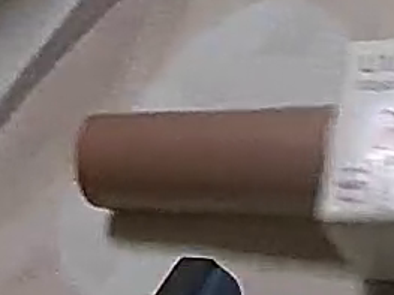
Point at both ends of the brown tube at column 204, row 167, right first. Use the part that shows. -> column 334, row 165 and column 74, row 168
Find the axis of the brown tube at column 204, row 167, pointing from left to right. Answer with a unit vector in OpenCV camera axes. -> [0.87, -0.03, -0.49]
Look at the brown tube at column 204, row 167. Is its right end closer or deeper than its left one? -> Closer.
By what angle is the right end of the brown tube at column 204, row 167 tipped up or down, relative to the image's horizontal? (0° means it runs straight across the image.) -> 1° up.
